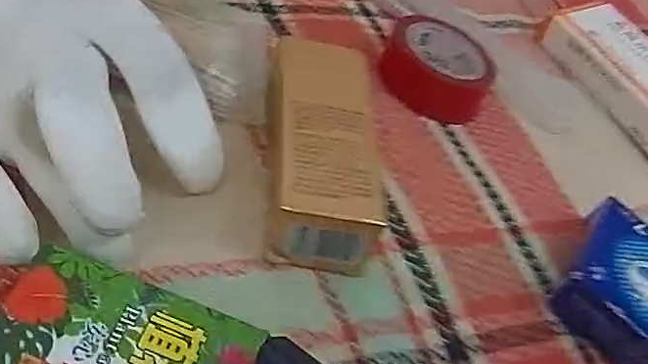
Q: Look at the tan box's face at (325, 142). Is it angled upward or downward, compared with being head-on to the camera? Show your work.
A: Normal (right, down, forward): (0.28, -0.67, -0.69)
Result: Up.
